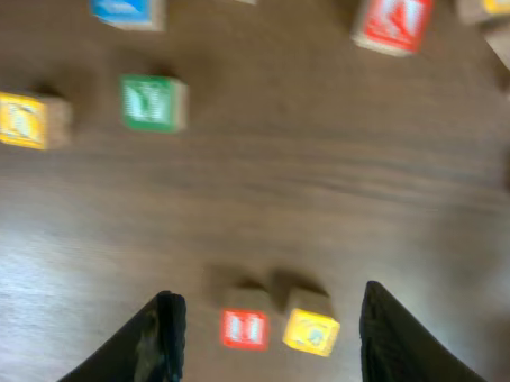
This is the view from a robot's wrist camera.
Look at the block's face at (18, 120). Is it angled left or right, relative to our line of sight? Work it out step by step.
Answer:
Normal (right, down, forward): (-0.08, 0.30, -0.95)
Result: left
